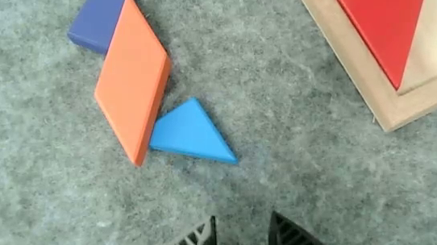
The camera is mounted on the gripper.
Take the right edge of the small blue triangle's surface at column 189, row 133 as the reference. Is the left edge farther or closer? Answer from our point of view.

farther

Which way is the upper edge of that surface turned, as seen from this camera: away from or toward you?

away from me

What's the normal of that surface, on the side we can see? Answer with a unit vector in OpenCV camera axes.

[-0.16, -0.35, -0.92]

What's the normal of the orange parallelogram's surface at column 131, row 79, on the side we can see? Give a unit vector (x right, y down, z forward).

[-0.16, -0.35, -0.92]

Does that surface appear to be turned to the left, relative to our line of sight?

yes

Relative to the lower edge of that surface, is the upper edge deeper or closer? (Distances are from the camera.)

deeper

